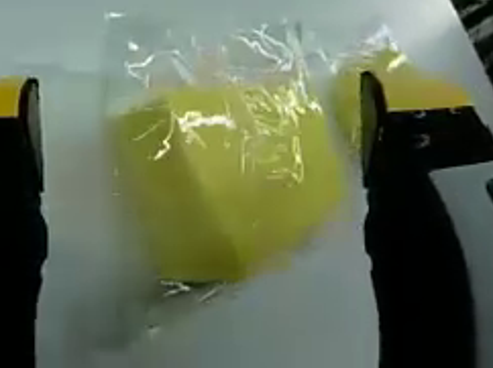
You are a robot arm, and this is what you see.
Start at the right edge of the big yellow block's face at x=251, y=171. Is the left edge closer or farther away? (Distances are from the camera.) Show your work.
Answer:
Normal (right, down, forward): [0.70, -0.20, -0.69]
Result: Closer.
